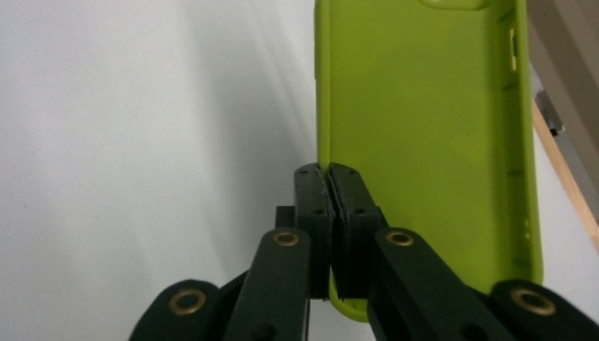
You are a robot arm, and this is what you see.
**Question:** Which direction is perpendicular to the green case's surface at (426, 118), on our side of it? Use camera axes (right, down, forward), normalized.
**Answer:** x=0.04, y=-0.05, z=-1.00

